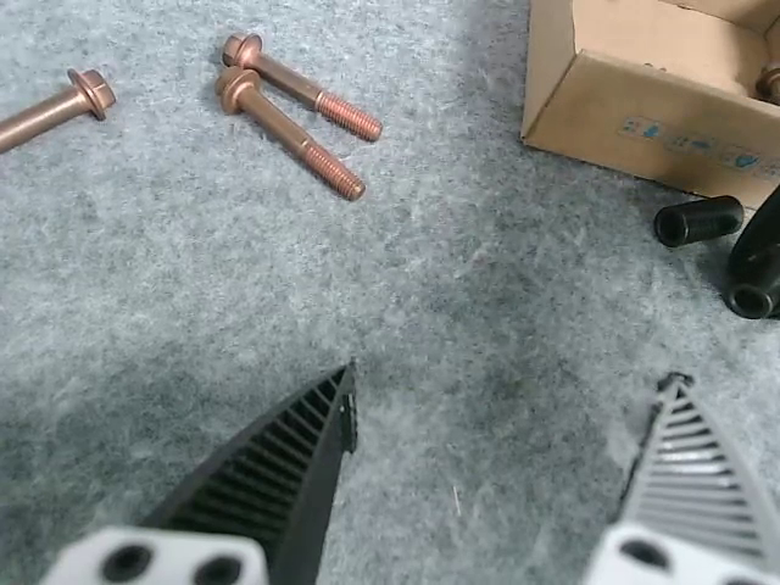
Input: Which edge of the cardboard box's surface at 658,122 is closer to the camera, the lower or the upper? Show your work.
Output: Normal (right, down, forward): x=-0.18, y=0.86, z=-0.47
Result: the upper edge
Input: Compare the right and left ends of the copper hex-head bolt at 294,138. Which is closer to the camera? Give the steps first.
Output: Ends: right 360,196; left 221,75
Axis, left to right (right, down, forward): x=0.74, y=0.66, z=-0.11
Result: the right end
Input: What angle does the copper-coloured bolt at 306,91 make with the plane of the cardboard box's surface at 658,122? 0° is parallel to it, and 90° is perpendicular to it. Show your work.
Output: Ends: left 226,41; right 379,136
Axis, right to left (right, down, forward): x=-0.85, y=-0.53, z=-0.01
Other normal: x=-0.18, y=0.86, z=-0.47
Result: 17°
